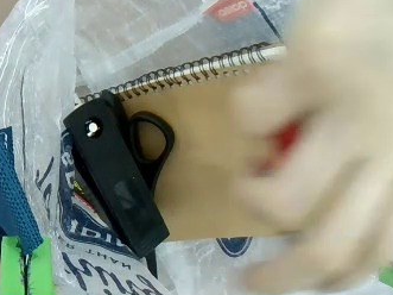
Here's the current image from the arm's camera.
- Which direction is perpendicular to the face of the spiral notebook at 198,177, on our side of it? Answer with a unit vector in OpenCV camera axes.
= [-0.31, 0.47, -0.83]
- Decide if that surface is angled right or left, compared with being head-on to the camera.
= left
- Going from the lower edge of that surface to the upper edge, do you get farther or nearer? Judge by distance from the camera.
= nearer
